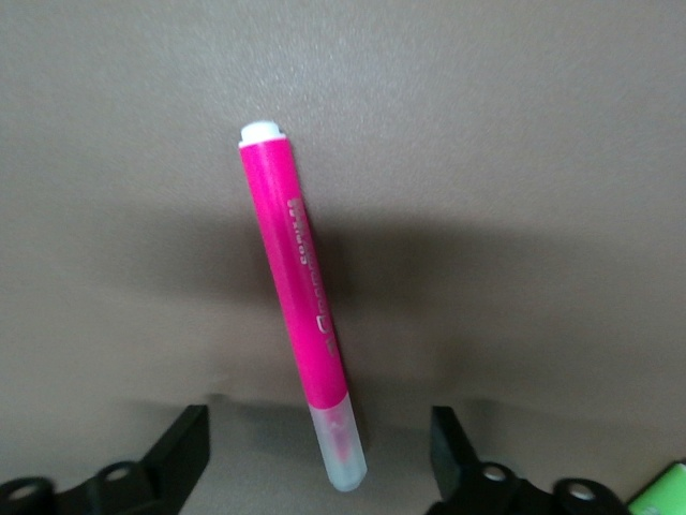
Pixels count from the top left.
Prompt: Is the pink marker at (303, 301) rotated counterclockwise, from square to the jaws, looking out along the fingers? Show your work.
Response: Ends: lower (352, 490); upper (257, 121)
Axis, upper to lower (right, down, forward): [0.21, 0.95, 0.23]
Fingers: [0.01, -0.08, 1.00]
Result: yep

